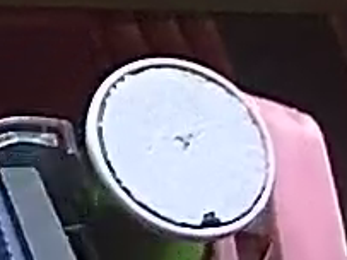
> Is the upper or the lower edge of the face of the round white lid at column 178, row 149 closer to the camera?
Lower
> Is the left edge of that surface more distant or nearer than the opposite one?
Nearer
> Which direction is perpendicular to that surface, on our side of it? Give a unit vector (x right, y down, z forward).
(0.41, -0.52, -0.75)
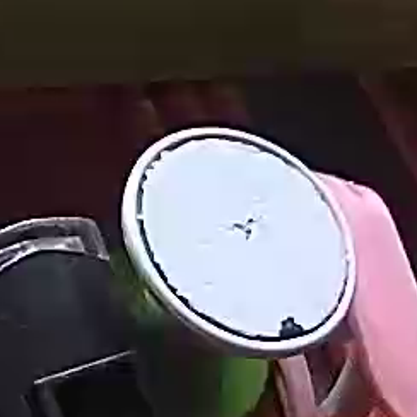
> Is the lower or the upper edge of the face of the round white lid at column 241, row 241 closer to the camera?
Lower
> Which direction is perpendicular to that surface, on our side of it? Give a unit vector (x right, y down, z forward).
(0.39, -0.58, -0.72)
